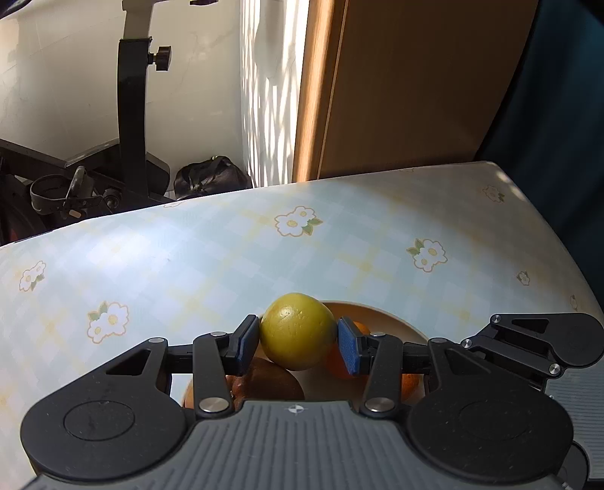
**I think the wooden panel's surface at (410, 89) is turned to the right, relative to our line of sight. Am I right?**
Yes.

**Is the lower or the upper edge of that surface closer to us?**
The upper edge.

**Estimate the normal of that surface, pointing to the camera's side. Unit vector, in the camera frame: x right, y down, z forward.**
[0.33, 0.78, -0.54]

